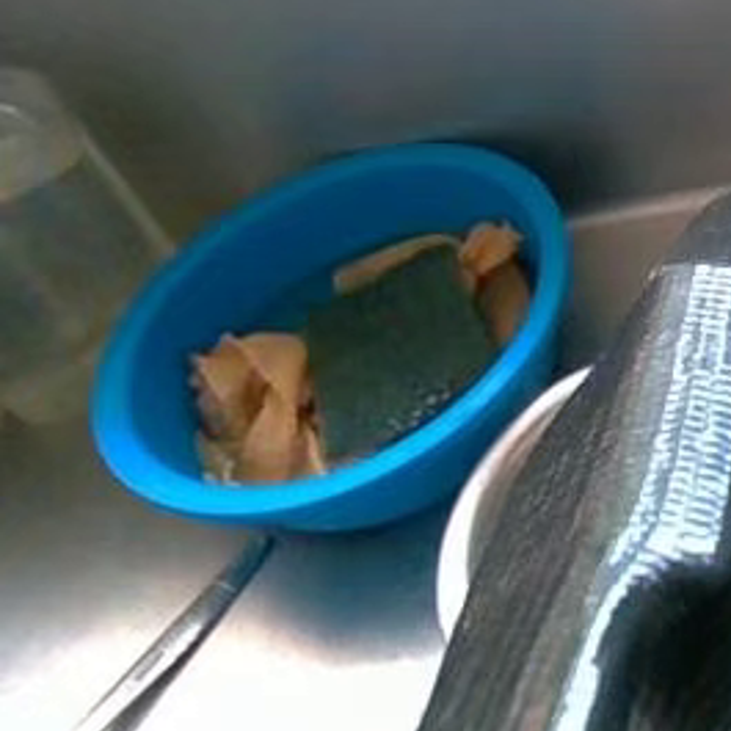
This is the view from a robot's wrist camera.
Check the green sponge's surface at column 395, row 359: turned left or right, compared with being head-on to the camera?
left
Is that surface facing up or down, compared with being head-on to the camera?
up
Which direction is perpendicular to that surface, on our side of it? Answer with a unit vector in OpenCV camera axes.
x=-0.43, y=-0.61, z=-0.67
